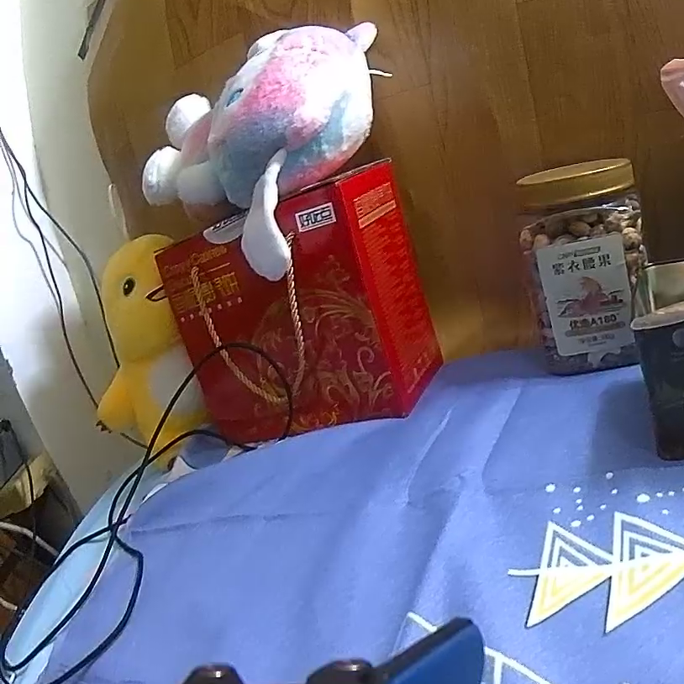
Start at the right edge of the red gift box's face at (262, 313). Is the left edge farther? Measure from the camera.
Yep.
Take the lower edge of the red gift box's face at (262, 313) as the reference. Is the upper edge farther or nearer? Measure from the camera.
Nearer.
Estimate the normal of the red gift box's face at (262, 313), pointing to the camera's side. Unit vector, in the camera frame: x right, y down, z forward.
(-0.38, 0.40, -0.83)
